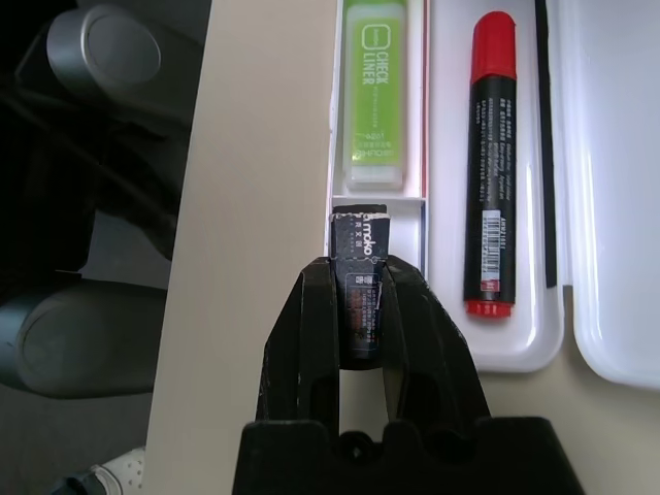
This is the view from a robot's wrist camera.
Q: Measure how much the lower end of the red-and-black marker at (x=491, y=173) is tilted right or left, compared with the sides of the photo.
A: Left by 1°
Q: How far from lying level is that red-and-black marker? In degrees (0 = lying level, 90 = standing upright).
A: 0°
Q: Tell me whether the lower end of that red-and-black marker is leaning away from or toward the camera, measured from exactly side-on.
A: Toward
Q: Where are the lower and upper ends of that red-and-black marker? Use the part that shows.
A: (x=489, y=317) and (x=492, y=13)
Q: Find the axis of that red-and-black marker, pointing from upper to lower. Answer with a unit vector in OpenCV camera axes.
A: x=-0.07, y=0.99, z=-0.14
